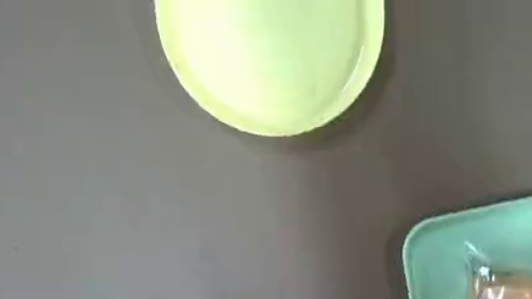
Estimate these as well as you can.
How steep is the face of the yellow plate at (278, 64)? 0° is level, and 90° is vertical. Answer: 1°.
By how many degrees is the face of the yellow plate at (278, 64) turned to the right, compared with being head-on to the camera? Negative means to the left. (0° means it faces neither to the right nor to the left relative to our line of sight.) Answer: -1
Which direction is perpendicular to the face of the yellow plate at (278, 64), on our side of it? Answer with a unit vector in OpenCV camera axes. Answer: [-0.05, -0.04, -1.00]
